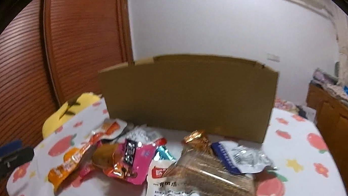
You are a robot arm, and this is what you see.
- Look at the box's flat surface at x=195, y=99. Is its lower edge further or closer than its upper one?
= Further
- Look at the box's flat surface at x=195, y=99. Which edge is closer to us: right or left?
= Right
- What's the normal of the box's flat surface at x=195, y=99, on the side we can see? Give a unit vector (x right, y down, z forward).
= [-0.33, 0.36, -0.87]
